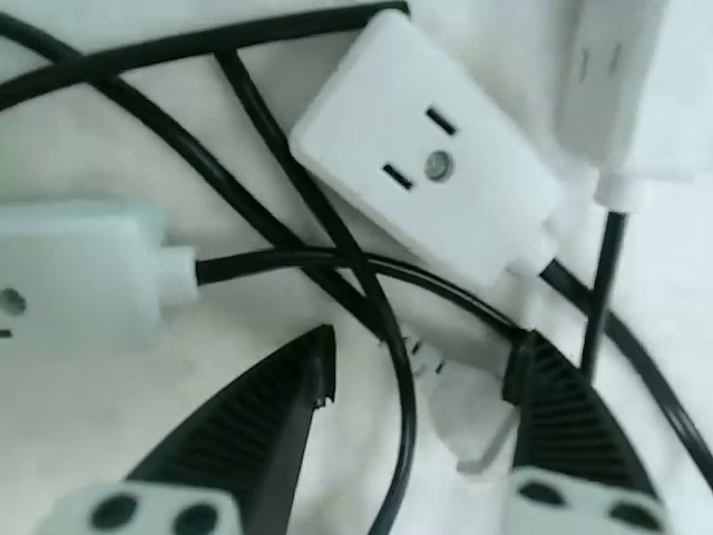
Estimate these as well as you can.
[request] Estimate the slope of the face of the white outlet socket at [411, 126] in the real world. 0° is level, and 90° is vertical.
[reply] 2°.
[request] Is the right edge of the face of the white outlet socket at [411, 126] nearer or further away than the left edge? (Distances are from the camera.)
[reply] Further away.
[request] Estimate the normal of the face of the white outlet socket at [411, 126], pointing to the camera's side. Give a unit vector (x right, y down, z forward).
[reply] (0.08, 0.30, -0.95)
